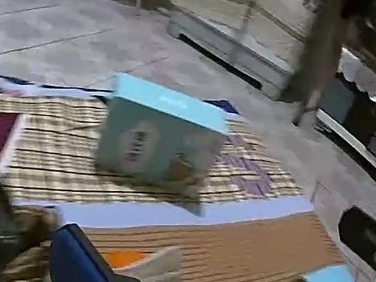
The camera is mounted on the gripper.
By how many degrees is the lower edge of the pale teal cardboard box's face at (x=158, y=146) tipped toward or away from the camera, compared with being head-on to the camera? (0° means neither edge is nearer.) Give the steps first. Normal (right, down, forward): [0.09, 0.49, -0.87]
Result: Away from the camera by 30 degrees.
